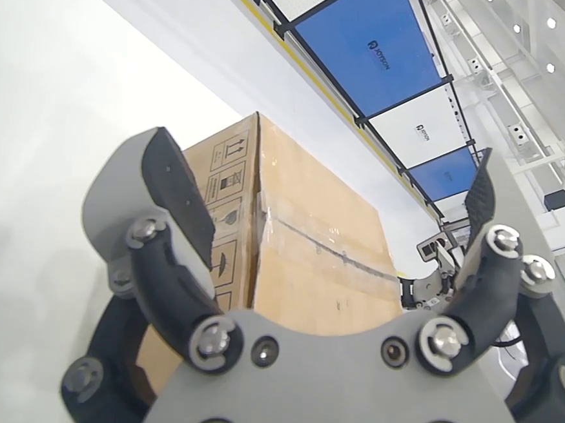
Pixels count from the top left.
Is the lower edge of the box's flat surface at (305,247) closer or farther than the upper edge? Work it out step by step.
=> Normal (right, down, forward): x=0.79, y=-0.26, z=-0.55
Result: Closer.
